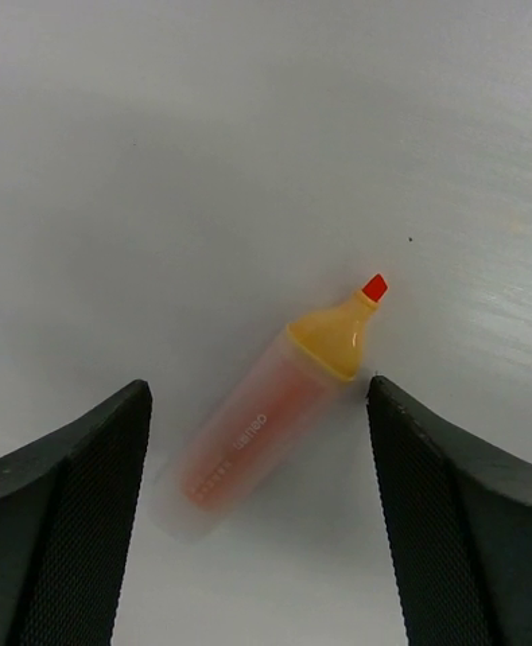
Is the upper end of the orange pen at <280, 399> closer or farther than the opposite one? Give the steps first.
Ends: upper <386, 280>; lower <168, 522>
Axis, lower to upper (right, down, forward): [0.59, -0.72, -0.36]
Result: closer

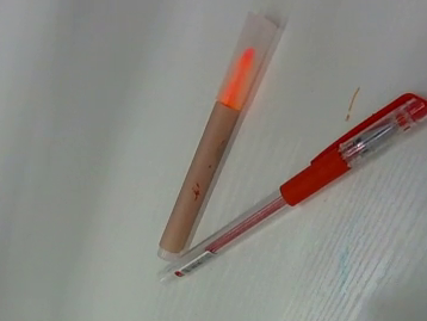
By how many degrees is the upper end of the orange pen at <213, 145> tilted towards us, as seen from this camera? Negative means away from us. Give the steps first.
Ends: upper <265, 17>; lower <167, 259>
Axis, lower to upper (right, down, forward): [0.39, -0.92, -0.09]
Result: 4

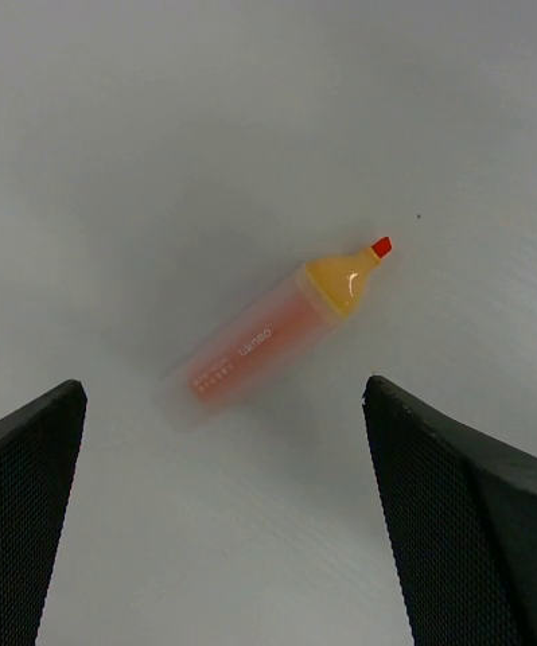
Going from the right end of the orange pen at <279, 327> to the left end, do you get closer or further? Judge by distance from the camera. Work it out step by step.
Ends: left <172, 411>; right <390, 239>
Axis, right to left (right, down, forward): [-0.73, 0.59, 0.34]
Result: further

